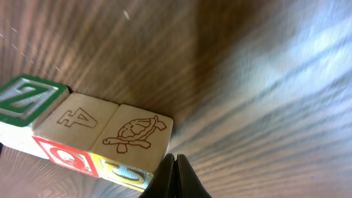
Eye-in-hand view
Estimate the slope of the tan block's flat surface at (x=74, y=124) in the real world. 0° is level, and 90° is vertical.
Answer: 85 deg
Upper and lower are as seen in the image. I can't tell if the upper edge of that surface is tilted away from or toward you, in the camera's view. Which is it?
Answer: away from me
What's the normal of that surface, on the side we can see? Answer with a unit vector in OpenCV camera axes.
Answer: x=0.11, y=-0.65, z=-0.75
